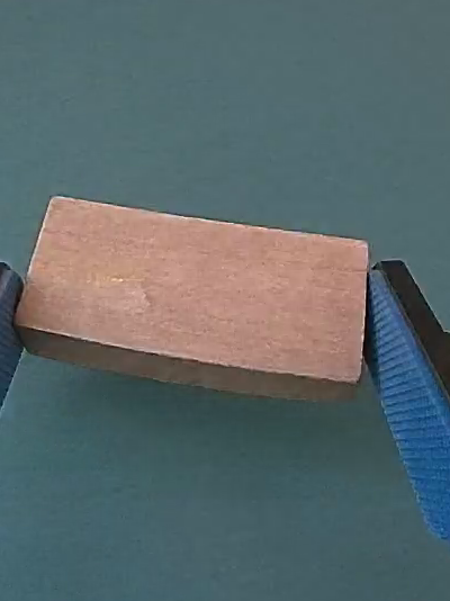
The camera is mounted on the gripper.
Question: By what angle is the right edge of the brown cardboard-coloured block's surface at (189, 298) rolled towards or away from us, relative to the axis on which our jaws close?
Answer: 4° towards

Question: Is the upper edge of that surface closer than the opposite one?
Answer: no

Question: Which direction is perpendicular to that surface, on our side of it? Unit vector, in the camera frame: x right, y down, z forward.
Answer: x=-0.02, y=-0.36, z=-0.93

